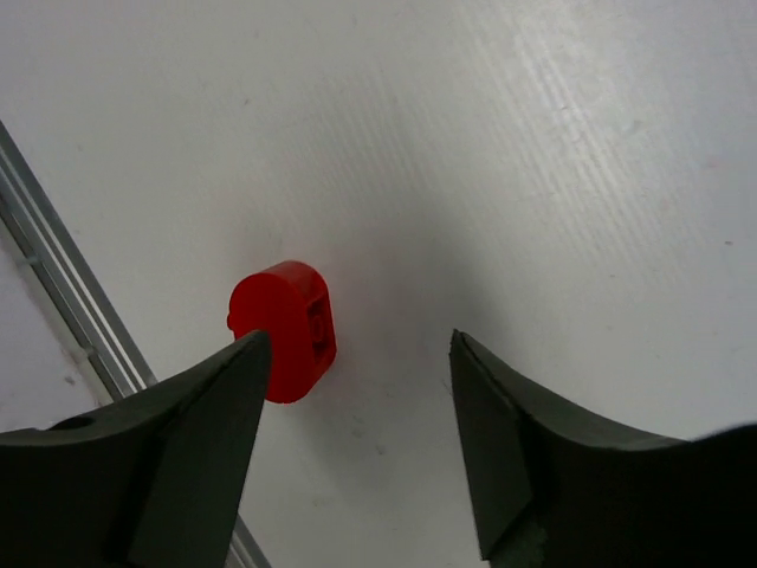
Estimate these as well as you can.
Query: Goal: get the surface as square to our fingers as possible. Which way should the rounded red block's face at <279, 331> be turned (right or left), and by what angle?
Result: Turn it 16 deg right
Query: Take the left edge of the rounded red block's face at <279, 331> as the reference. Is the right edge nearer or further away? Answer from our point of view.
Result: Nearer
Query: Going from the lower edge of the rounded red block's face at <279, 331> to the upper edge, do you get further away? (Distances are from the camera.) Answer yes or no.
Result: No
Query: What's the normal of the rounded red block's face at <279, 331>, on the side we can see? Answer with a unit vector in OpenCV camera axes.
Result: (-0.23, 0.23, -0.95)
